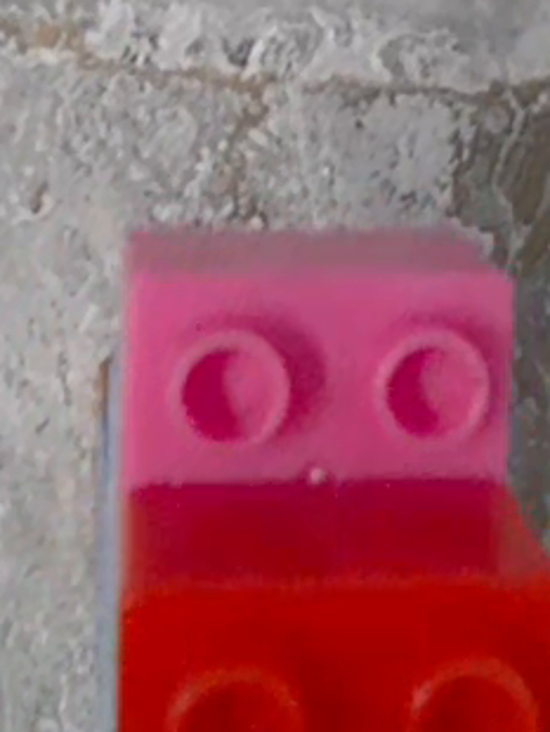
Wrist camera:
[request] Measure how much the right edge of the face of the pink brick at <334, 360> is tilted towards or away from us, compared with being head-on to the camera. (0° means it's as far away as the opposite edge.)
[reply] Away by 8°
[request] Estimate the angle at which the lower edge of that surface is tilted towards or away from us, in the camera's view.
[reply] Away by 17°
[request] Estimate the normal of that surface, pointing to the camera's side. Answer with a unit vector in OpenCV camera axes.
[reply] x=0.10, y=0.29, z=-0.95
